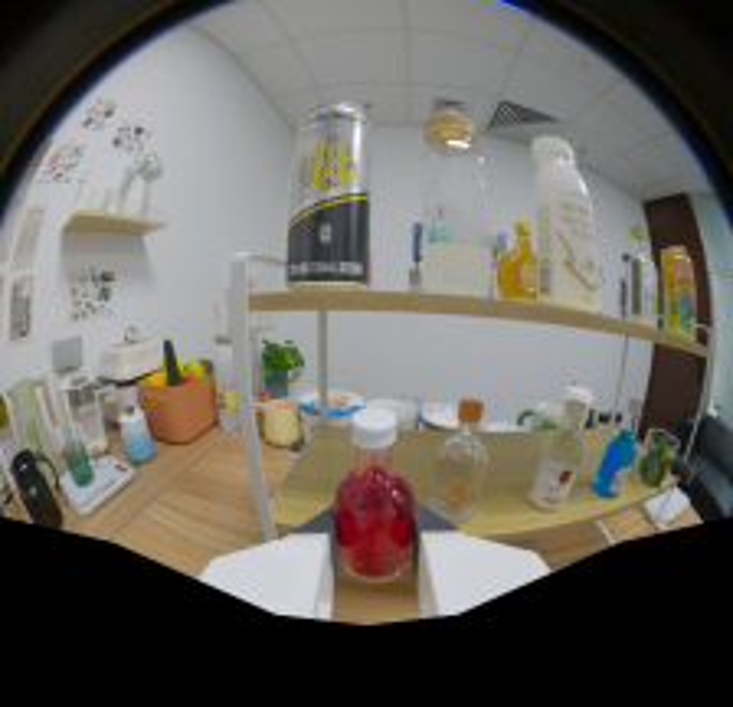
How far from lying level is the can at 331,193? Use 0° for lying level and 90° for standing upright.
90°
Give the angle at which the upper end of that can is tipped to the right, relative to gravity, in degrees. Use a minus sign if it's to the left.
0
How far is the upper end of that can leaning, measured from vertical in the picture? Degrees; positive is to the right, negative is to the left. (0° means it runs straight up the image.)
3
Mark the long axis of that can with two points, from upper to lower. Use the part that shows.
338,102 and 329,289
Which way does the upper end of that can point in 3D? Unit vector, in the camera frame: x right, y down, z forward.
[0.02, -0.98, -0.18]
